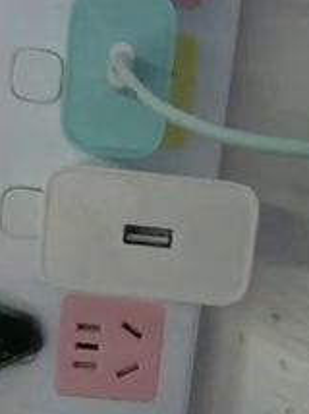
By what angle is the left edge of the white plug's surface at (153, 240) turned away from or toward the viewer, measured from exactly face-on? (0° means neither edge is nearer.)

5 degrees away from the viewer

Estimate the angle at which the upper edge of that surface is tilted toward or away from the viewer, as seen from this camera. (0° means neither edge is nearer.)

2 degrees toward the viewer

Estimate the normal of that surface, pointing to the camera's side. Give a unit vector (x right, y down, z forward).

(-0.09, 0.00, -1.00)

